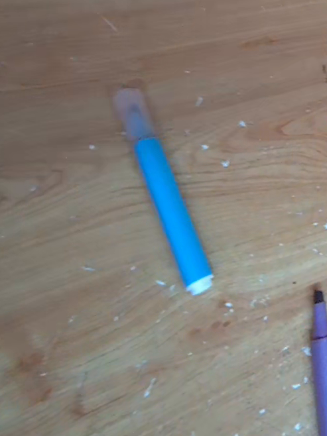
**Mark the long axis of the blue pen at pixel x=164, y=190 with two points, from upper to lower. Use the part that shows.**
x=125, y=87 and x=202, y=292

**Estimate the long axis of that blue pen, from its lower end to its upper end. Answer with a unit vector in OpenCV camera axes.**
[-0.36, -0.90, 0.24]

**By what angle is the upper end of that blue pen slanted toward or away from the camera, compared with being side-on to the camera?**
away by 17°

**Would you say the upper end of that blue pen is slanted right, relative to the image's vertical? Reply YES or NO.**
NO

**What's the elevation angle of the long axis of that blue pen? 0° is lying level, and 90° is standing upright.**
1°

